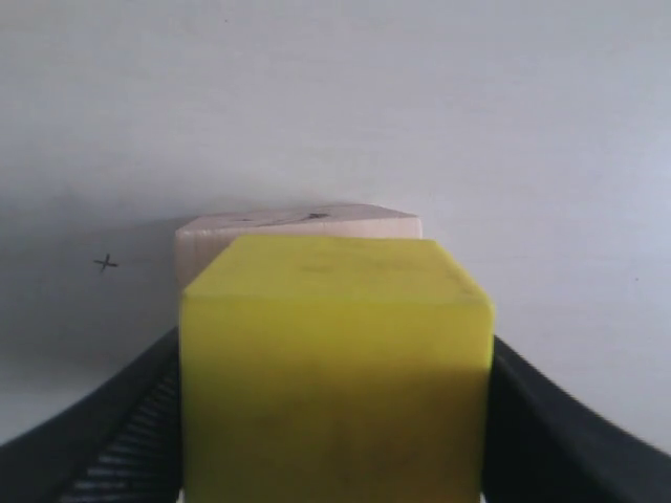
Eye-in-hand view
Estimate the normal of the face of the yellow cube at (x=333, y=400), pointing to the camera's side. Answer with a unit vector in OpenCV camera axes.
(0.04, 0.18, -0.98)
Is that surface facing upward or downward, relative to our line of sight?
Downward.
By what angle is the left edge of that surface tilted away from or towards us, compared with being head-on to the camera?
2 degrees towards us.
